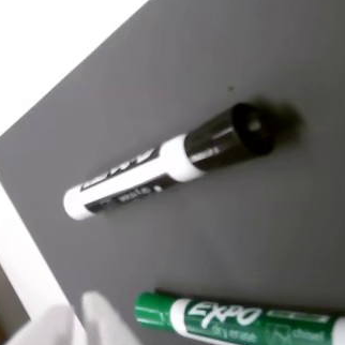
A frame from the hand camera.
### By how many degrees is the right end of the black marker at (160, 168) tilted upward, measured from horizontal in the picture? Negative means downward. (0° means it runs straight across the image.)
23

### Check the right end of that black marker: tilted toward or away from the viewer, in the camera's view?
toward

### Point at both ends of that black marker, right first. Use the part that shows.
(268, 123) and (65, 208)

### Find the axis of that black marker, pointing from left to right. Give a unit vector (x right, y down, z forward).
x=0.66, y=-0.28, z=-0.70

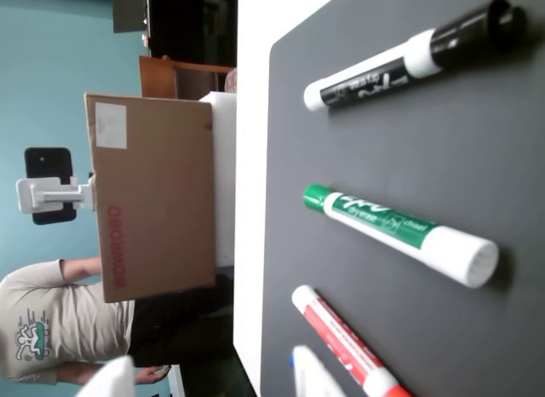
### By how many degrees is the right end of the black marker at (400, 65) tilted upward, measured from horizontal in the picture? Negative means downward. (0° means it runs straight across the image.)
21

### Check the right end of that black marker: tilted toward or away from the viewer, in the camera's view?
toward

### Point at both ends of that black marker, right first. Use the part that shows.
(524, 19) and (305, 103)

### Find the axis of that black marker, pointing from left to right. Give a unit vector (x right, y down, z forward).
x=0.40, y=0.09, z=-0.91

